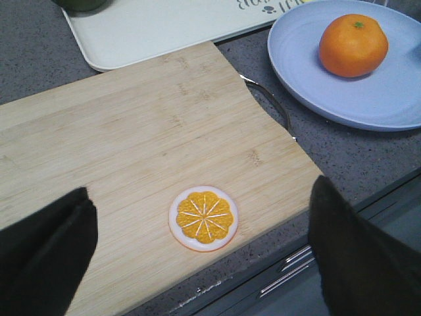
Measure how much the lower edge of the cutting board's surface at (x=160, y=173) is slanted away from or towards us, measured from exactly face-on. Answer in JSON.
{"direction": "towards", "degrees": 30}
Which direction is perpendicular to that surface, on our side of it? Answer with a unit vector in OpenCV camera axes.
[0.04, -0.55, -0.84]
